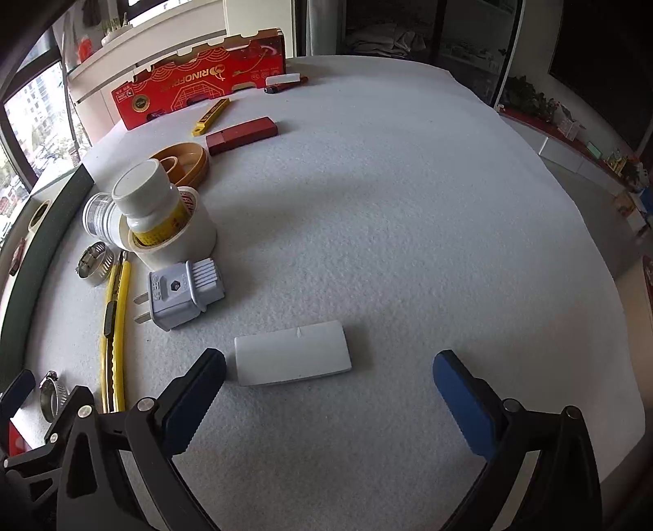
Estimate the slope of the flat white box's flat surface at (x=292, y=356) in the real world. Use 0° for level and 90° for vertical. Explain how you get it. Normal (right, down, forward): [-0.01, -0.52, -0.85]
Up: [0.00, -0.53, -0.85]
Result: 1 degree.
